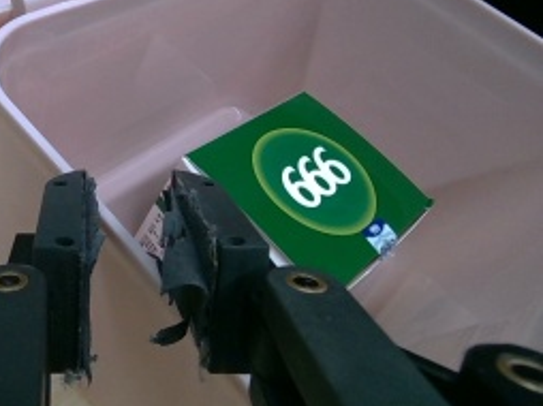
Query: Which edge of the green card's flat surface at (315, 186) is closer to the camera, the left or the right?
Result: left
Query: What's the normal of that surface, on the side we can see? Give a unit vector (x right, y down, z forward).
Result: (0.47, -0.54, -0.70)
